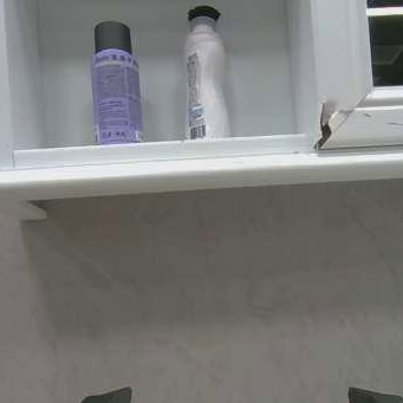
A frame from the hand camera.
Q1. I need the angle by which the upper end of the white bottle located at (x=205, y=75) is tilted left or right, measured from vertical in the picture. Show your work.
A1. Ends: upper (x=200, y=6); lower (x=209, y=138)
Result: Left by 4 deg.

